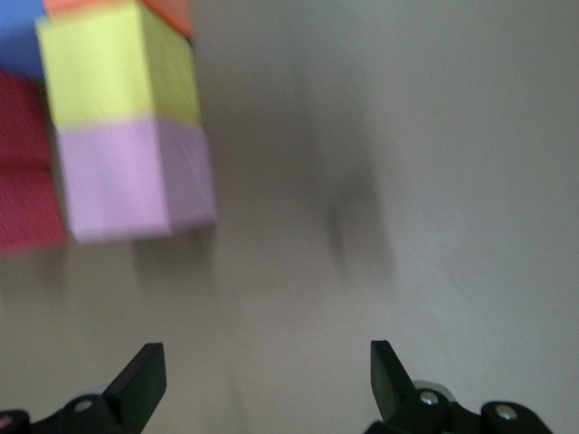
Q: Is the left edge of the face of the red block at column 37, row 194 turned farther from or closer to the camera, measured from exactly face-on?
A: Closer to the camera
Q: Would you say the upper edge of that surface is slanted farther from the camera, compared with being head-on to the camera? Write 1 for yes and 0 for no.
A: 1
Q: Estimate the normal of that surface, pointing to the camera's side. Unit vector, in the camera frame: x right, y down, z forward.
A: x=0.94, y=-0.18, z=-0.28
